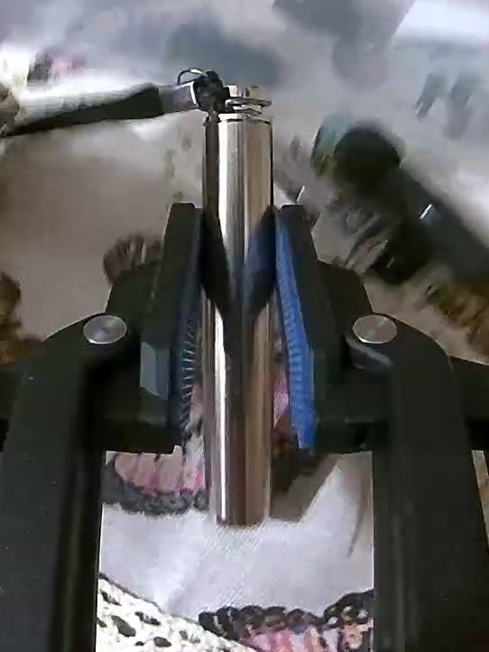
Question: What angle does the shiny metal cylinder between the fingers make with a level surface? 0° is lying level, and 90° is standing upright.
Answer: 29 degrees

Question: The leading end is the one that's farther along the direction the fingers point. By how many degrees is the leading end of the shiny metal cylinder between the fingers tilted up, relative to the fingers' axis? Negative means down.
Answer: 61

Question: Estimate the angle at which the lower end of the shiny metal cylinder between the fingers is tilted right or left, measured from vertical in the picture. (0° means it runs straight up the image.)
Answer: 0 degrees

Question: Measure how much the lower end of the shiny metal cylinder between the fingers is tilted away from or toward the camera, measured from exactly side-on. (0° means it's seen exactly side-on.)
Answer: Away from the camera by 11 degrees

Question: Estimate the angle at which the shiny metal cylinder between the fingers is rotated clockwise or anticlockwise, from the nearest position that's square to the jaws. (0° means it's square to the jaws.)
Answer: Anticlockwise by 1 degree

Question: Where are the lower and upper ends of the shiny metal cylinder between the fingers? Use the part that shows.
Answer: x=240, y=525 and x=237, y=104

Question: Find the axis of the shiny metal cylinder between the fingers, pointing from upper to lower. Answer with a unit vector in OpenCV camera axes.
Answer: x=0.01, y=0.98, z=0.18

